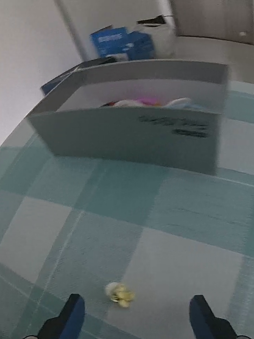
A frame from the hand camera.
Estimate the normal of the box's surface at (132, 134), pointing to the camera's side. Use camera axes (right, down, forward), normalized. [-0.38, 0.75, -0.54]
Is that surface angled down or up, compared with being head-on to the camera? Down.
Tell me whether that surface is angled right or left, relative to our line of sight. Left.
